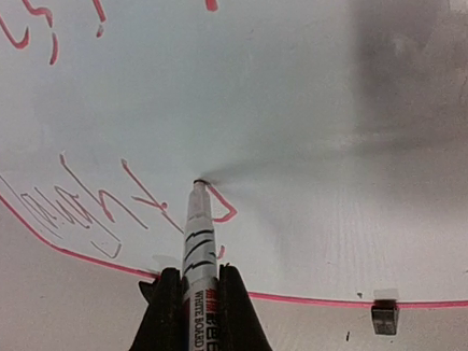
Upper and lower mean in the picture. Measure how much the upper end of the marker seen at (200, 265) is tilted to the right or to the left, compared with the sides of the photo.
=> 0 deg
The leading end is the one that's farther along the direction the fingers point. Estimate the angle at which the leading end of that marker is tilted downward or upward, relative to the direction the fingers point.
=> downward by 16 deg
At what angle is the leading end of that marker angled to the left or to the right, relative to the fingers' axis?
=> to the left by 1 deg
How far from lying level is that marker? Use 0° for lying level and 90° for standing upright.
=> 42 deg
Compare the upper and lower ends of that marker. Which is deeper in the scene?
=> the upper end
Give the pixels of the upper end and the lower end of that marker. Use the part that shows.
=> (199, 180) and (200, 350)
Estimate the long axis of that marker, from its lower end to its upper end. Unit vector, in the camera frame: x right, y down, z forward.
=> x=-0.09, y=-0.40, z=0.91
